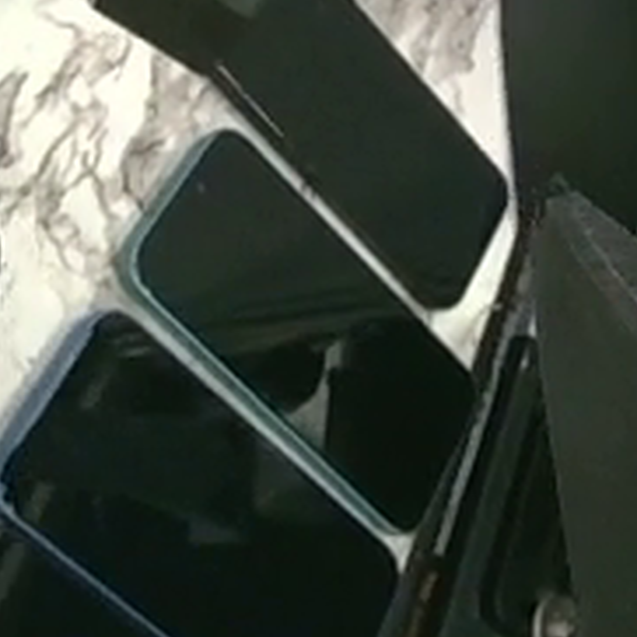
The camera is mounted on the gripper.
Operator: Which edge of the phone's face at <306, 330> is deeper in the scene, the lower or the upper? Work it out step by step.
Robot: Normal (right, down, forward): x=0.65, y=-0.15, z=-0.74
Result: upper
